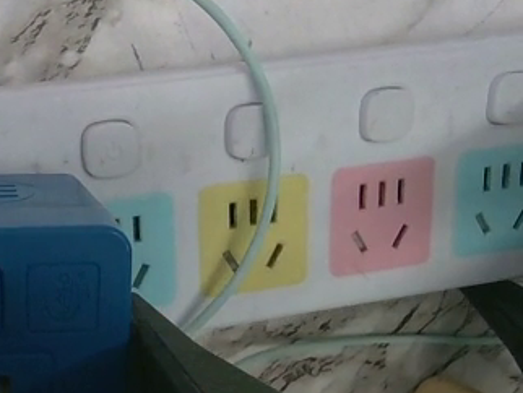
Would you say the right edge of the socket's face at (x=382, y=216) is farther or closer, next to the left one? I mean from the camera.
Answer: Farther
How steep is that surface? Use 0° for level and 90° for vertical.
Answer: 2 deg
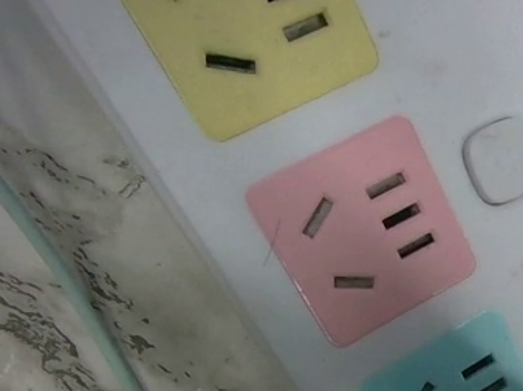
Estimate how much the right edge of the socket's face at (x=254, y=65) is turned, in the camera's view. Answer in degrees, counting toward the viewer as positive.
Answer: 1
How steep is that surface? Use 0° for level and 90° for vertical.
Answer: 2 deg
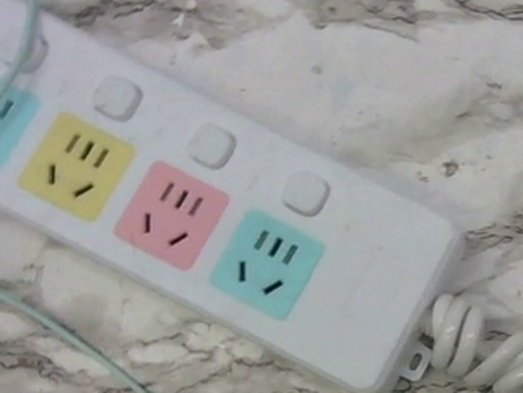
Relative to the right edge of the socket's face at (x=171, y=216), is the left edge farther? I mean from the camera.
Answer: Yes
